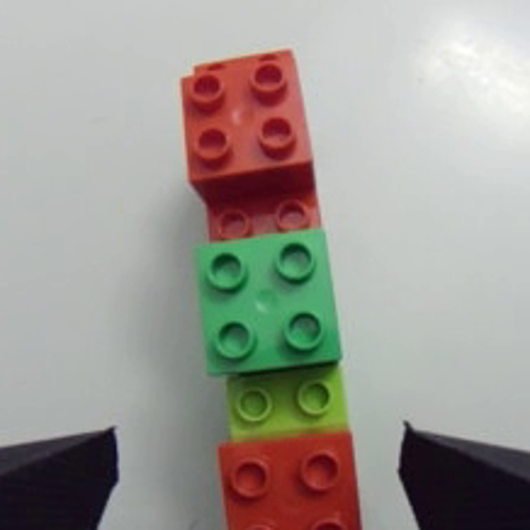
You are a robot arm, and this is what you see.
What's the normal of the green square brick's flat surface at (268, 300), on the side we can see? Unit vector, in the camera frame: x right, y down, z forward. (-0.10, -0.13, -0.99)
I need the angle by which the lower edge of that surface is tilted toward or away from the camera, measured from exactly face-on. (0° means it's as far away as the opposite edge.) Toward by 4°
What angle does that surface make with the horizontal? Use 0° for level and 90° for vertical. 4°
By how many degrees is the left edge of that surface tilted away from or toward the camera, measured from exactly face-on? Away by 6°
